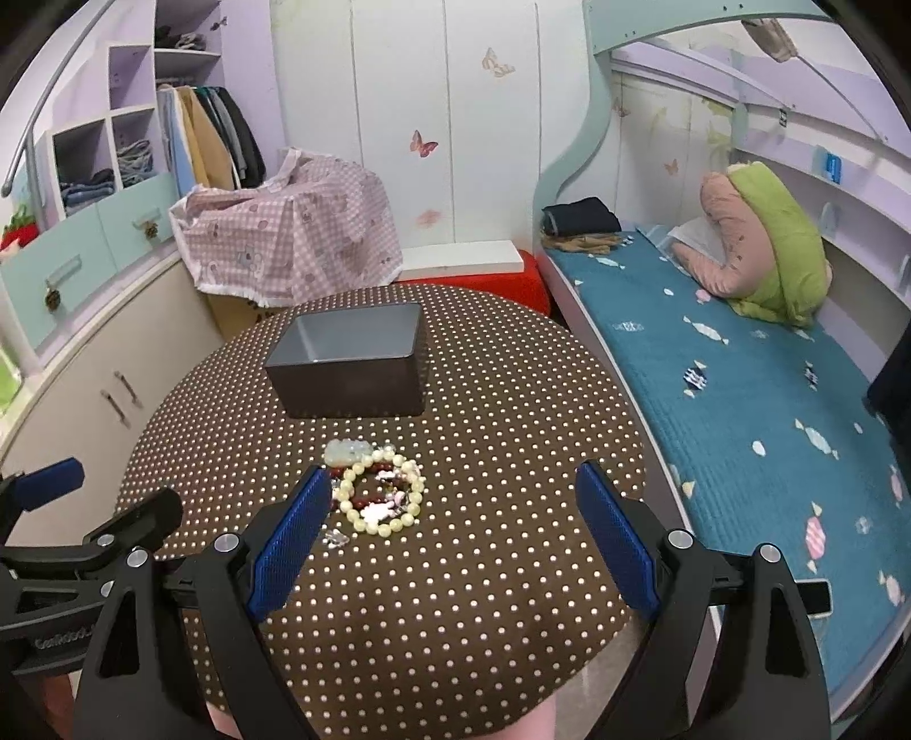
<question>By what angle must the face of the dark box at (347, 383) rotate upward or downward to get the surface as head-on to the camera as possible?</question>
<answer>Turn it upward by 42°</answer>
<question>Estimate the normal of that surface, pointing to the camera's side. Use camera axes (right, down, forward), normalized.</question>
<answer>x=0.00, y=0.63, z=-0.78</answer>
